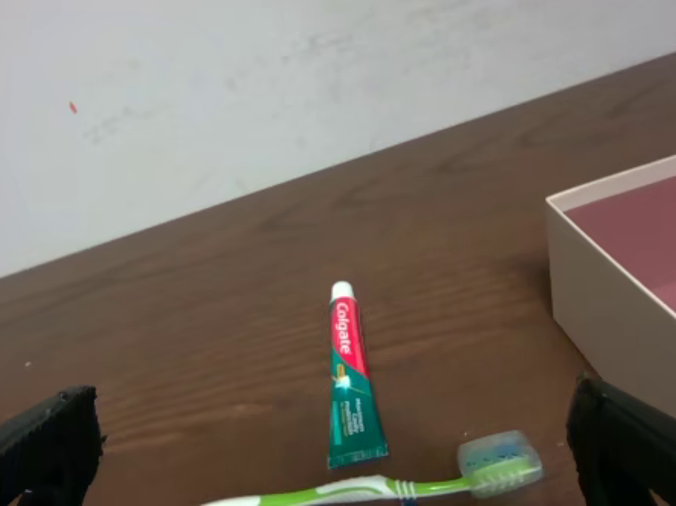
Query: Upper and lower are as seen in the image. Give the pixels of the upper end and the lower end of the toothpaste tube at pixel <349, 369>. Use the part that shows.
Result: <340, 281> and <359, 465>
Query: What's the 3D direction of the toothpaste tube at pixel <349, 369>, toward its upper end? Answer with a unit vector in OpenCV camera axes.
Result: x=-0.07, y=-0.65, z=0.76
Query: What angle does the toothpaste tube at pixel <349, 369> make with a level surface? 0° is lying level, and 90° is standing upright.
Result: 7 deg
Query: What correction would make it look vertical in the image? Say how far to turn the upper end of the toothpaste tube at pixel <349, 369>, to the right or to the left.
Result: turn it right by 6 deg
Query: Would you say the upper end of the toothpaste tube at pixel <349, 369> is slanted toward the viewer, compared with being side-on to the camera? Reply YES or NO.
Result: NO
